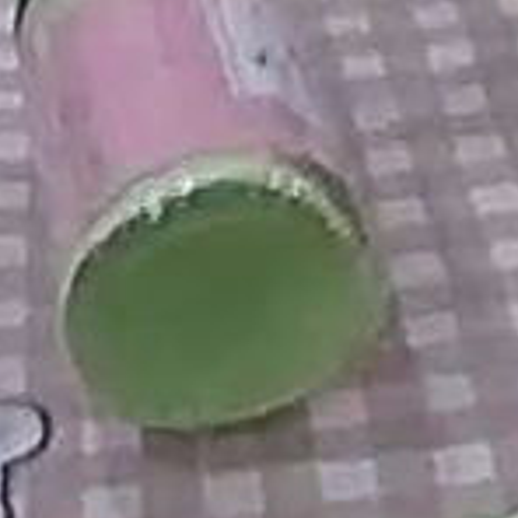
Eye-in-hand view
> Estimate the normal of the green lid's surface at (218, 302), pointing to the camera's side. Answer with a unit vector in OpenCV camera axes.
(0.17, 0.50, -0.85)
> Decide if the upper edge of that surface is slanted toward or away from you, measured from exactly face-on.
Toward.
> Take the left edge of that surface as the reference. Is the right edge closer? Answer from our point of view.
Nope.
